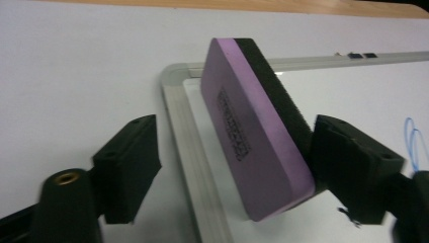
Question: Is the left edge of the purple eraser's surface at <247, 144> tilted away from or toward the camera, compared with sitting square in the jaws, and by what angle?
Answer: Away from the camera by 66°

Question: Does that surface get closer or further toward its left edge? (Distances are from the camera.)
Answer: Further

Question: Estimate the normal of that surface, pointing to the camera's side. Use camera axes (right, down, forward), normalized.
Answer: [-0.91, 0.13, -0.39]

